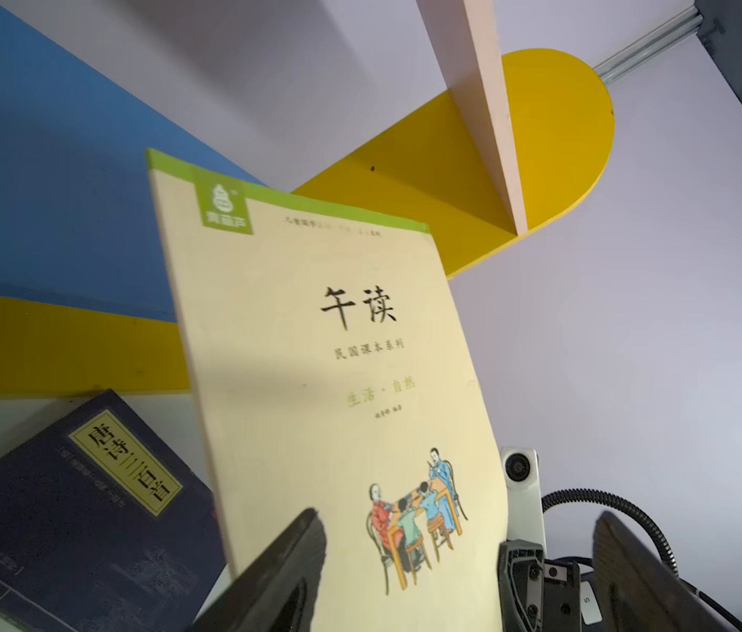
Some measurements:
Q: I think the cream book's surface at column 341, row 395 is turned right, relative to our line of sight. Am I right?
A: Yes.
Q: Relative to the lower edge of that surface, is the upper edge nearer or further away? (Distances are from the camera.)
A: Further away.
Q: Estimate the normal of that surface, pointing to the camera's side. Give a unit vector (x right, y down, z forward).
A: x=0.67, y=-0.34, z=-0.66
